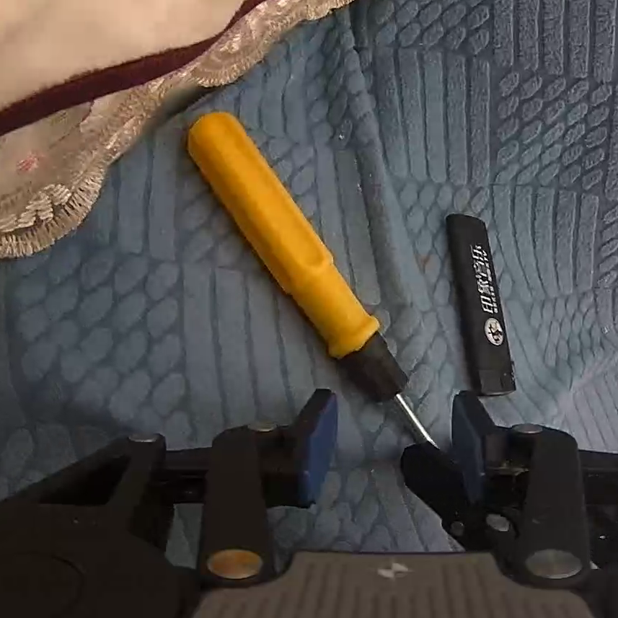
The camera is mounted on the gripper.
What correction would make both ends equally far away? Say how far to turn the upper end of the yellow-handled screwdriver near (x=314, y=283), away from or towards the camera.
turn it 8° away from the camera

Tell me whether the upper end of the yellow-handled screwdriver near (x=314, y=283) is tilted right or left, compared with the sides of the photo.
left

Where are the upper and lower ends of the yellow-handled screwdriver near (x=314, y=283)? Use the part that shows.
(x=199, y=118) and (x=434, y=445)

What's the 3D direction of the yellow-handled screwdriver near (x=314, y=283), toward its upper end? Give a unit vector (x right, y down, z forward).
[-0.58, -0.80, -0.15]

